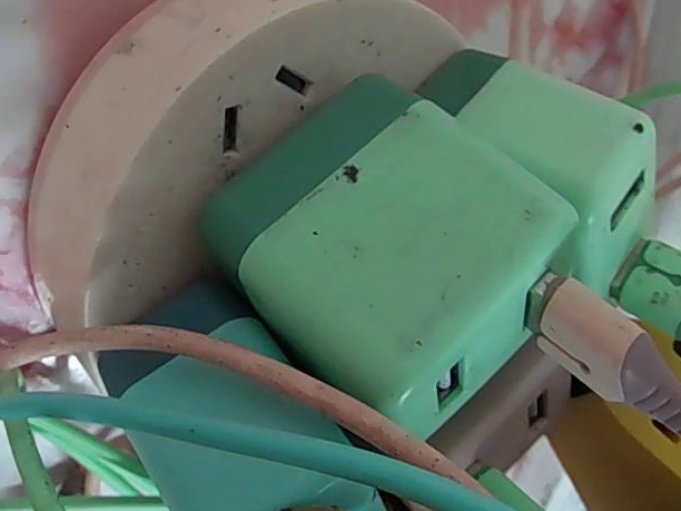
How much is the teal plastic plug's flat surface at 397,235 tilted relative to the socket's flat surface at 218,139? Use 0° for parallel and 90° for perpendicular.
71 degrees

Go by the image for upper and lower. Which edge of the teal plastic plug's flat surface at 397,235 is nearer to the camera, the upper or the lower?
lower

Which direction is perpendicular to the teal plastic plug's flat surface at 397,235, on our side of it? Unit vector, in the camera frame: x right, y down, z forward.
[-0.10, -0.50, -0.86]

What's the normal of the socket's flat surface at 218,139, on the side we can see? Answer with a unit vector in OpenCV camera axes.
[0.56, 0.44, -0.70]

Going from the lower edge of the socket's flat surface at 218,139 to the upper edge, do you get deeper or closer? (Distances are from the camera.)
closer

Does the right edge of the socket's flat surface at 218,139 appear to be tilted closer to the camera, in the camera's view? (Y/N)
N

